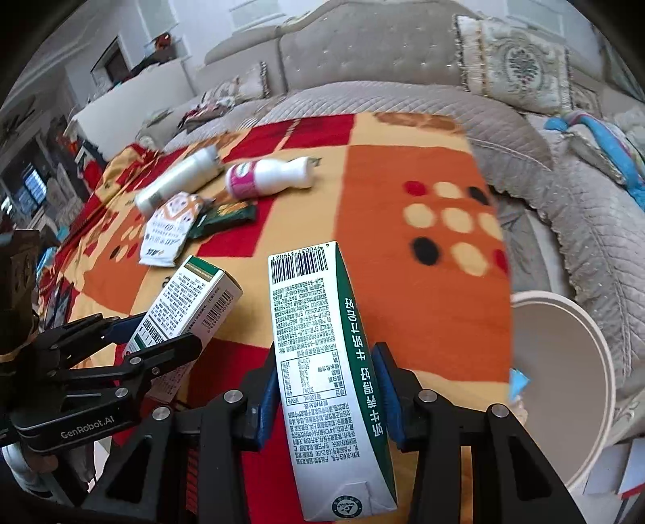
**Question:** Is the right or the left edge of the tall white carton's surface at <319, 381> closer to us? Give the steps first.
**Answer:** Normal (right, down, forward): x=-0.21, y=-0.55, z=-0.81
Result: The right edge.

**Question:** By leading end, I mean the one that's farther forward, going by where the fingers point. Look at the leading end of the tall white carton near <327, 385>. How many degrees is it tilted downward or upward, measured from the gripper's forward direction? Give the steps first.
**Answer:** Ends: upper <301, 246>; lower <356, 519>
Axis, lower to upper (right, down, forward): x=-0.18, y=-0.79, z=0.59
Fingers: x=0.01, y=-0.16, z=0.99
Result: Upward by 44 degrees.

